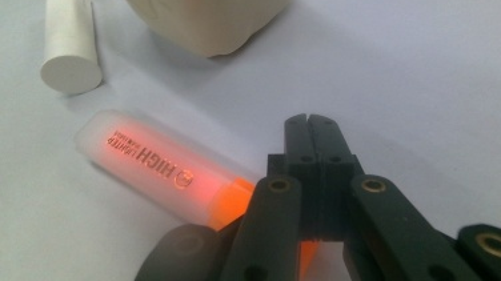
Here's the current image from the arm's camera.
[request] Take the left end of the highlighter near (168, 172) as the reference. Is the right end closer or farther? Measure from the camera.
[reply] Closer
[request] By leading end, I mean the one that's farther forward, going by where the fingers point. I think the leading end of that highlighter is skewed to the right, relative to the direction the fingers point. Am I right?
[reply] No
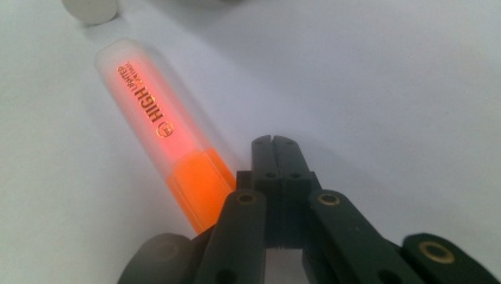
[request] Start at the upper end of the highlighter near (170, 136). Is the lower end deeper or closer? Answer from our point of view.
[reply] Closer
